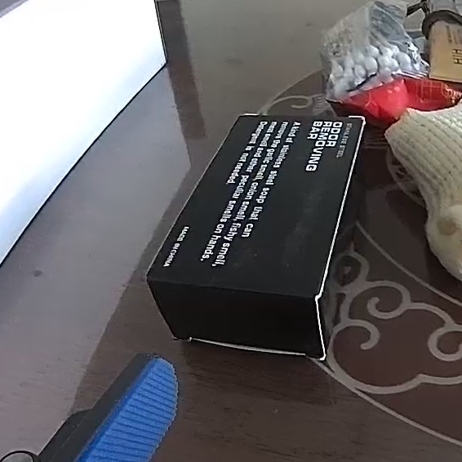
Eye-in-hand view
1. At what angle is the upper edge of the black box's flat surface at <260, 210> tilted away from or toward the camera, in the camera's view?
50° away from the camera
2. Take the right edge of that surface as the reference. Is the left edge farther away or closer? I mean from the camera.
farther away
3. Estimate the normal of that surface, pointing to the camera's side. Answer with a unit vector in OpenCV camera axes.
[-0.20, -0.73, -0.65]
